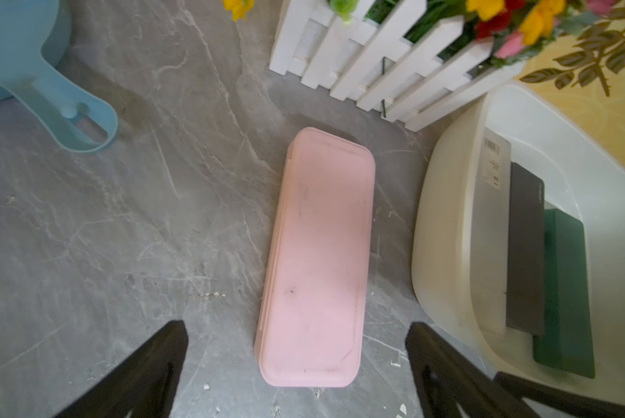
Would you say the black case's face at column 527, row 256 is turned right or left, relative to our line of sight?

Right

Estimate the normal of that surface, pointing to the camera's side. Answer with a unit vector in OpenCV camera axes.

x=0.36, y=-0.16, z=-0.92

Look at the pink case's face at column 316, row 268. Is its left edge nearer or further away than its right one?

Nearer

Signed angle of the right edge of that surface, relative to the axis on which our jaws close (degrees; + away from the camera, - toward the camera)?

19

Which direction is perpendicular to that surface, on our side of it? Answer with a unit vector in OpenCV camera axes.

x=0.40, y=-0.15, z=-0.90

